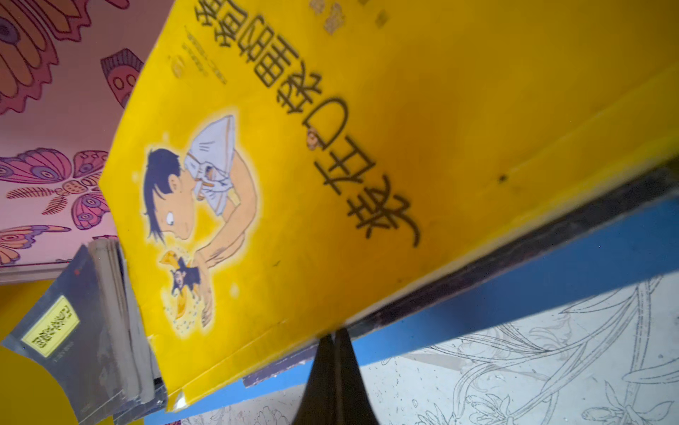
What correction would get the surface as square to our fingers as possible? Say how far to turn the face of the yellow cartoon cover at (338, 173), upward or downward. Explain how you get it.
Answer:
Normal (right, down, forward): x=-0.48, y=0.06, z=-0.88
Fingers: x=-0.03, y=-0.47, z=0.88
Result: turn it 24° down
